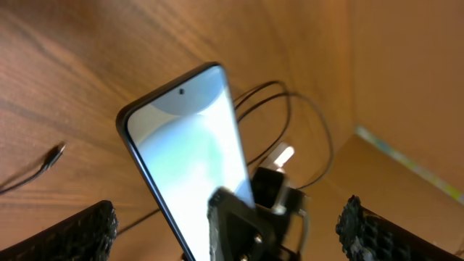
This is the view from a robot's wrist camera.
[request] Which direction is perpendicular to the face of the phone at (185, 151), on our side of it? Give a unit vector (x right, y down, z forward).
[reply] x=0.74, y=0.23, z=-0.64
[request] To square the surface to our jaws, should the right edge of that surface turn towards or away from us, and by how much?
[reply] Turn it 48 degrees towards us.
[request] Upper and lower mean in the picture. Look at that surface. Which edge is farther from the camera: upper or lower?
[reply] The lower edge.
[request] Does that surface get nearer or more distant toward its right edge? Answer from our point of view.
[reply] More distant.
